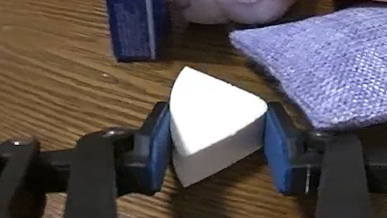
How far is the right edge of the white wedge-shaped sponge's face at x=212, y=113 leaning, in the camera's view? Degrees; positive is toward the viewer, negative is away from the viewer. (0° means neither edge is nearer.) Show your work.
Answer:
Normal (right, down, forward): x=-0.04, y=-0.56, z=-0.83
Result: 0
